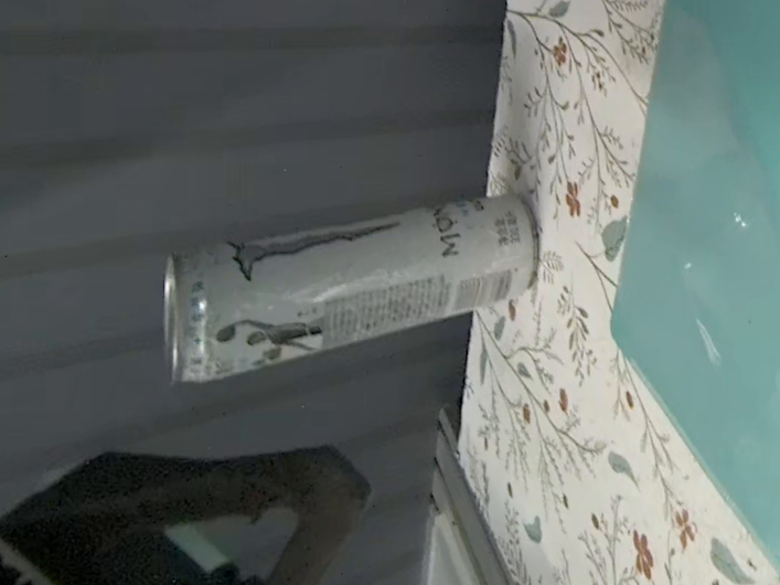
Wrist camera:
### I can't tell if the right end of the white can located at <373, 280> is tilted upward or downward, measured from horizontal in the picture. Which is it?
Upward

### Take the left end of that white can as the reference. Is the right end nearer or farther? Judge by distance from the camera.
Farther

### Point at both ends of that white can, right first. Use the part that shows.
<537, 238> and <164, 334>

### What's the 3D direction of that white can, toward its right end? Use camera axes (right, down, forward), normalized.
(0.96, -0.18, 0.21)

